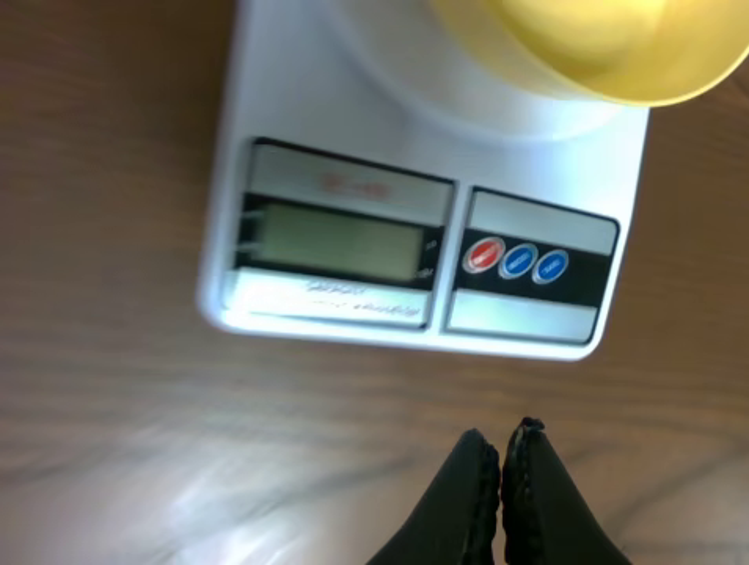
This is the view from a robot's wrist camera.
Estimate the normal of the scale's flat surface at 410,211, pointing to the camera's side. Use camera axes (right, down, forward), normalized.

(0.16, 0.19, -0.97)

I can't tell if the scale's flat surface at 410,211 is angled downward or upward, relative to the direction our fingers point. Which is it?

up

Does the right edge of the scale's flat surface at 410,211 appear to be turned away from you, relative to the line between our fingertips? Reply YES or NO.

YES

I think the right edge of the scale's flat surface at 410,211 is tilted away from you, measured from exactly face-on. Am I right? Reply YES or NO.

YES

